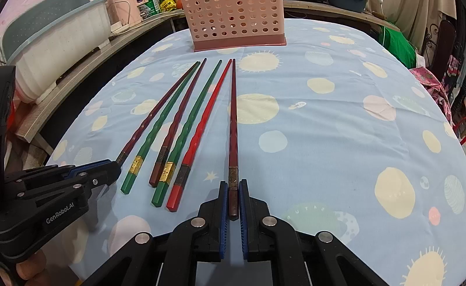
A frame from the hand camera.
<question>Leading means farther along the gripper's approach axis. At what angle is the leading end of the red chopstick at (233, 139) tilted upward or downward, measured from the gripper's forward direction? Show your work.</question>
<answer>Ends: upper (234, 59); lower (233, 220)
Axis, lower to upper (right, down, forward): (0.01, -0.76, 0.65)
Fingers: (0.00, -0.26, 0.97)
Result: Upward by 34 degrees</answer>
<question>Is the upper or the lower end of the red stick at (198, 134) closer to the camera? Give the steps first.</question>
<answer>Ends: upper (231, 59); lower (170, 210)
Axis, lower to upper (right, down, forward): (0.18, -0.76, 0.62)
Result: The lower end</answer>
